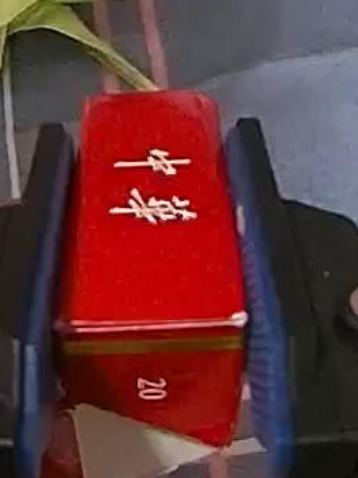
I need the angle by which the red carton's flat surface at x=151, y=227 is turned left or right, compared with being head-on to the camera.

left by 1 degree

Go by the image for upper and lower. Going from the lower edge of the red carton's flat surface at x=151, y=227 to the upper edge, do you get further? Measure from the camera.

yes

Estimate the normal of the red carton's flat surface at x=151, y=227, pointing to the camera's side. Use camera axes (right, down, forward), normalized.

x=0.00, y=-0.70, z=-0.71

